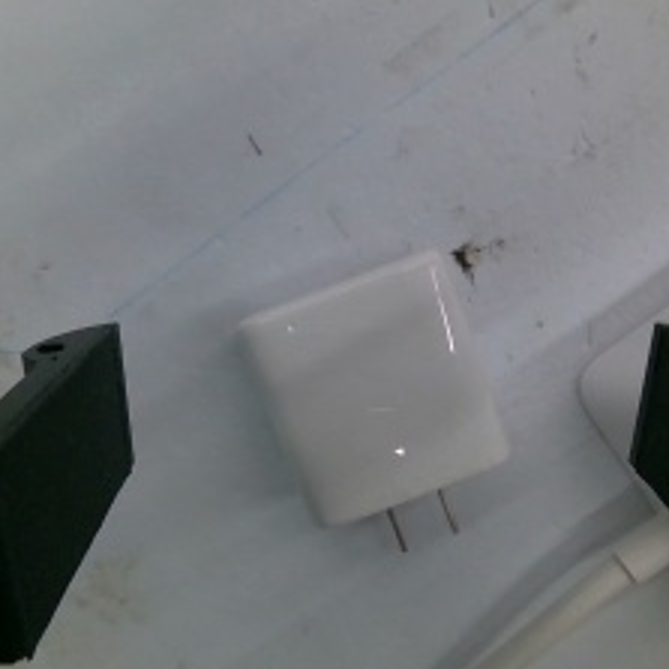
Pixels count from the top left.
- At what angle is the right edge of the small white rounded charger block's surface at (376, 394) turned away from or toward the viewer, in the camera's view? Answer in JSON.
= {"direction": "away", "degrees": 7}
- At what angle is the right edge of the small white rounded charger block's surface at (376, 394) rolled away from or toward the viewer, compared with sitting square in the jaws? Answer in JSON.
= {"direction": "away", "degrees": 2}
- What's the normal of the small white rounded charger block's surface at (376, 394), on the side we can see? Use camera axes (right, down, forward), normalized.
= x=0.05, y=0.04, z=-1.00
